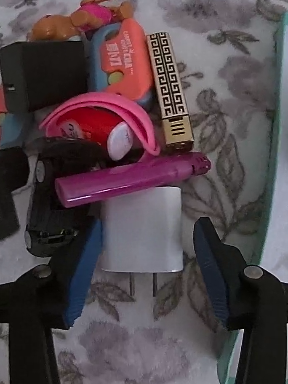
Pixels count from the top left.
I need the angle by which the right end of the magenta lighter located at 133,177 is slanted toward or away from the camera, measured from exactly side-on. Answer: away from the camera by 26°
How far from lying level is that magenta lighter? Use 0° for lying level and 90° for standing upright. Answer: 31°
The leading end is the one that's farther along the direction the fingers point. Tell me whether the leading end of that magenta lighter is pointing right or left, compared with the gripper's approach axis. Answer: right
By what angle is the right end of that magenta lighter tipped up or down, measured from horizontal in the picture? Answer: up by 14°
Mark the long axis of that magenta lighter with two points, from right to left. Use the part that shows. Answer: 209,158 and 57,195
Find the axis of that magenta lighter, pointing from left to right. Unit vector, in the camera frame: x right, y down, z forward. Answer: [0.87, -0.25, 0.42]
